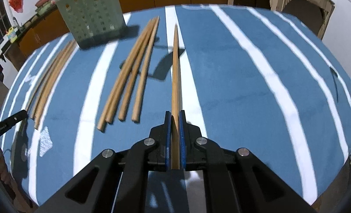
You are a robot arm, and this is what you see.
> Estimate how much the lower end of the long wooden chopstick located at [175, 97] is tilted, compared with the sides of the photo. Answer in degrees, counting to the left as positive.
0
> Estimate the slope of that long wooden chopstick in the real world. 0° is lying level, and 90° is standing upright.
3 degrees
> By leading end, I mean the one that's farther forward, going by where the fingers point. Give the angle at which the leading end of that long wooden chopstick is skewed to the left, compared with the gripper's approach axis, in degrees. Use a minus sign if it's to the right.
0
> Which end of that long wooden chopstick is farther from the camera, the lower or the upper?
the upper end
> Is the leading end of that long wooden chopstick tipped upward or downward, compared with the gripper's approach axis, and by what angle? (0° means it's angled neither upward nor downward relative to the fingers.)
32 degrees upward
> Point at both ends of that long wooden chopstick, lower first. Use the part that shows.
[175, 169] and [175, 24]
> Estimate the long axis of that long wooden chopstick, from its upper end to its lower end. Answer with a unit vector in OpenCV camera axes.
(0.00, 0.84, -0.54)
